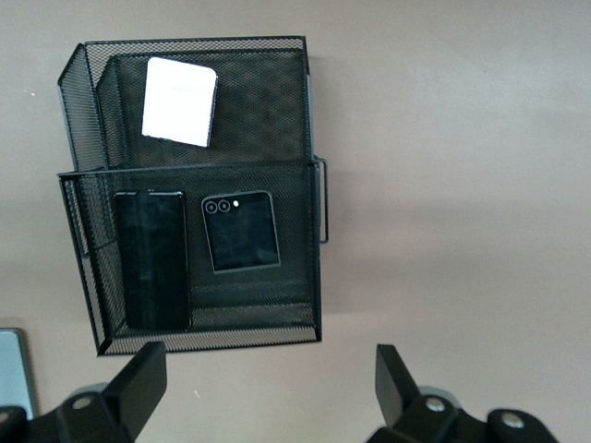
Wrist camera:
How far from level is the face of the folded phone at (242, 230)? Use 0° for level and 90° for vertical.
3°.

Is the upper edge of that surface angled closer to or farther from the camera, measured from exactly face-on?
Closer.

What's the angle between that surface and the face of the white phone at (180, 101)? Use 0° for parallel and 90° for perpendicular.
6°.

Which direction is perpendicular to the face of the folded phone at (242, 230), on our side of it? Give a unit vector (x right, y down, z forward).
[0.08, 0.26, -0.96]

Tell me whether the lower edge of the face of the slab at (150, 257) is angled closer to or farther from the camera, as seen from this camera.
Farther.

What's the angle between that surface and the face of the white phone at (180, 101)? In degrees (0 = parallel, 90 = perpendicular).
16°.

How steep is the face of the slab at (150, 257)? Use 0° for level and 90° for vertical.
9°.

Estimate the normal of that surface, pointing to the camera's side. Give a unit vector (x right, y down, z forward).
[0.08, 0.09, -0.99]

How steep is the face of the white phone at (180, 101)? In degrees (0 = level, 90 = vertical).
7°.

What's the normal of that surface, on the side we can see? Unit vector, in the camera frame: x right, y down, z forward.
[0.06, 0.36, -0.93]

